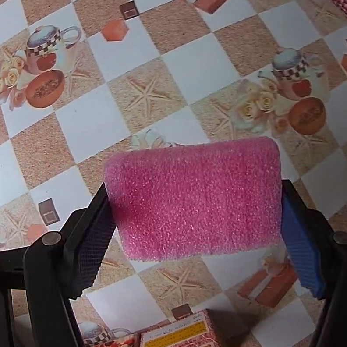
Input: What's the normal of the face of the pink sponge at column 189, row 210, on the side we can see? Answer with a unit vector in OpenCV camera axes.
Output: [-0.05, 0.26, -0.97]
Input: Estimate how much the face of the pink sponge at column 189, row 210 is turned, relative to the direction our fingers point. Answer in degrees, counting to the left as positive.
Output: -1
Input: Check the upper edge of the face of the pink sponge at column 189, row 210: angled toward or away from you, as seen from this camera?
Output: Toward me.
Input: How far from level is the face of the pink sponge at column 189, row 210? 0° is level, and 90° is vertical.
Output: 16°.
